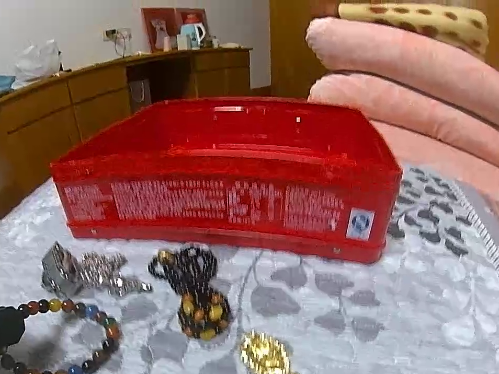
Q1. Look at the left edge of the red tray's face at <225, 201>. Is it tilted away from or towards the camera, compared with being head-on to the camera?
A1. Away.

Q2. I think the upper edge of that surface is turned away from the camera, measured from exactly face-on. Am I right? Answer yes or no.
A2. No.

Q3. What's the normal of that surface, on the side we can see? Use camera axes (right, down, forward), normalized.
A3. (-0.18, 0.39, -0.90)

